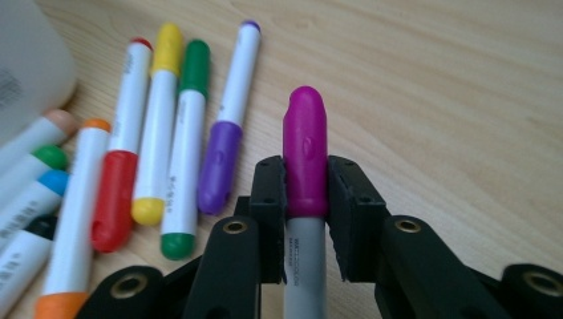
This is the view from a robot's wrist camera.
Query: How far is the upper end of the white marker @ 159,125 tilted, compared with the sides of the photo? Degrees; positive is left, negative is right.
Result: -7
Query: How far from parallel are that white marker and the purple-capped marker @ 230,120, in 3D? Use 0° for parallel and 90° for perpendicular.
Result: 11°
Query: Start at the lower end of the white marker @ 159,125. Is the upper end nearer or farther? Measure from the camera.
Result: farther
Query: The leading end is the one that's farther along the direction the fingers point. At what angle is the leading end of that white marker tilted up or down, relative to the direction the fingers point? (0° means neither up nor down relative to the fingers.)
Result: 44° up
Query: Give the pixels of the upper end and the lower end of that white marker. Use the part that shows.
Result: 172,24 and 146,224
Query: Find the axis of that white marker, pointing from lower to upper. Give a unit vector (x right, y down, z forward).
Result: [-0.10, -0.87, 0.48]
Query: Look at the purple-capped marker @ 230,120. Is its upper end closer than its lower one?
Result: no
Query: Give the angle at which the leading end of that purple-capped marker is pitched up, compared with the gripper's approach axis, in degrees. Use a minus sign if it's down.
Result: 42
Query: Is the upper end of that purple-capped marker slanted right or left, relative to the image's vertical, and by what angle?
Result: 12° right
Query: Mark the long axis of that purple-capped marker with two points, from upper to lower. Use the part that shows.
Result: 251,20 and 210,213
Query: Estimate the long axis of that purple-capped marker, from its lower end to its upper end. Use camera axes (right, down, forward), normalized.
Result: [0.08, -0.86, 0.51]
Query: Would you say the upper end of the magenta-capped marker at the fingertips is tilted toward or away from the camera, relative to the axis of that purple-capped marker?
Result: toward
